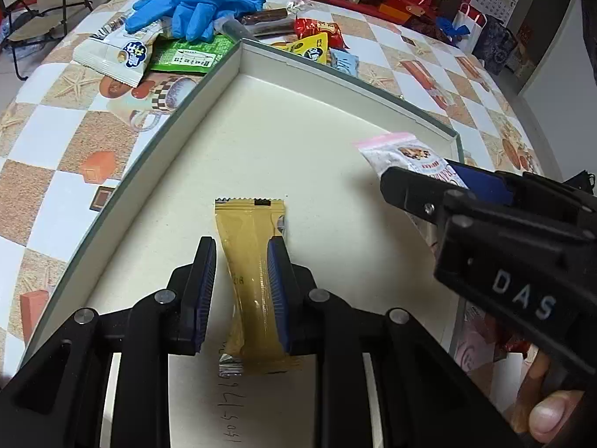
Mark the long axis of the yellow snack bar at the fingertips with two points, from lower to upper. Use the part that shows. (x=254, y=374) and (x=247, y=197)
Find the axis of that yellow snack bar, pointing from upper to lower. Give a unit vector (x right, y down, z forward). (0.14, 0.89, -0.44)
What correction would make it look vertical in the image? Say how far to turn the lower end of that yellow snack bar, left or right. Turn it 3 deg left
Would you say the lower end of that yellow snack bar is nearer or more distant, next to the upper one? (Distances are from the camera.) Nearer
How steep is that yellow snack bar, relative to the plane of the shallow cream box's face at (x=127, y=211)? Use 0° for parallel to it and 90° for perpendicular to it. 25 deg
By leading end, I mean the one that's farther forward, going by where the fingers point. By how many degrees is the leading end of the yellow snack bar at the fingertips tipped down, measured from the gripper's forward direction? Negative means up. -38
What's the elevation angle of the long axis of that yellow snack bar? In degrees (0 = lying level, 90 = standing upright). 6 deg
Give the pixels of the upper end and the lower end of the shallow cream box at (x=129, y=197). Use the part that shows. (x=248, y=46) and (x=37, y=360)
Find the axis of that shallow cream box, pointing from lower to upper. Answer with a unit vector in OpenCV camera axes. (0.30, -0.85, 0.44)
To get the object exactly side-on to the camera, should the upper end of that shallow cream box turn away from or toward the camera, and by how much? Turn it 25 deg toward the camera
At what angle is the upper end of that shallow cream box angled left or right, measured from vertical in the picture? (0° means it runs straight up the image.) 34 deg right
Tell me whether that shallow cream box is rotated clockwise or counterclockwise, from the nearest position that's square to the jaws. Clockwise
